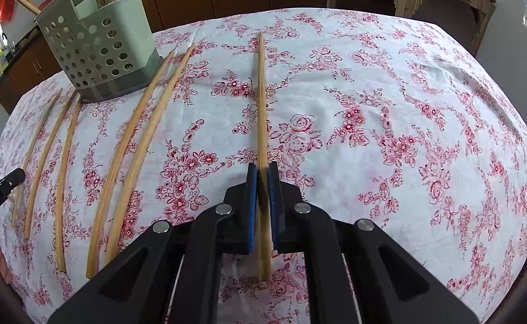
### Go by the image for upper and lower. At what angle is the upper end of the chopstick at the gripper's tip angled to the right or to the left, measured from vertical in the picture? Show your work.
Ends: upper (x=261, y=31); lower (x=265, y=281)
Result: 1 deg left

